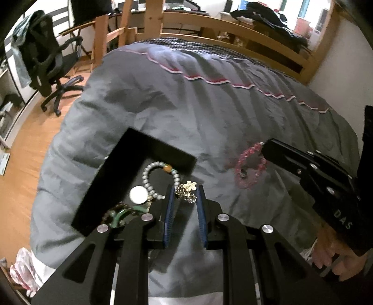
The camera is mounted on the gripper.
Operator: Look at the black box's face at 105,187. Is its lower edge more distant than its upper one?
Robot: yep
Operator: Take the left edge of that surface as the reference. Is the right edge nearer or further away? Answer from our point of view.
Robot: further away
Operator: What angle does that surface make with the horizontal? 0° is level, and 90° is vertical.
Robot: 83°
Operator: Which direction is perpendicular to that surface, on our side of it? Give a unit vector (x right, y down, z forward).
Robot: (0.93, 0.32, -0.16)
